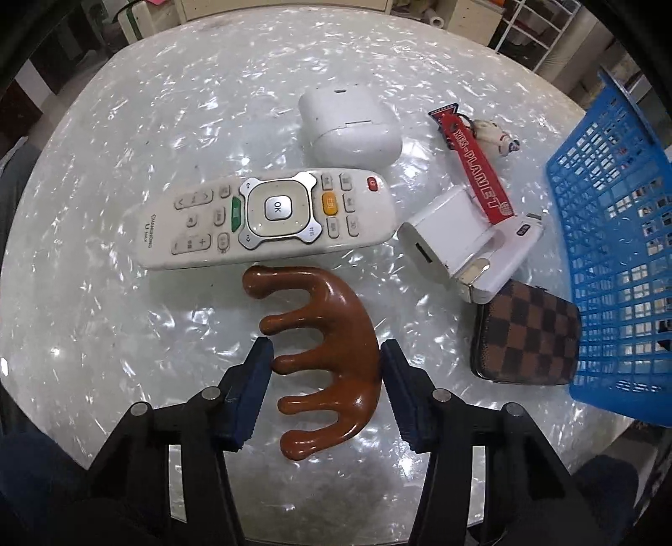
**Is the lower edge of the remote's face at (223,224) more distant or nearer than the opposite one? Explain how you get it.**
Normal (right, down, forward): (-0.01, -0.16, -0.99)
Result: Nearer

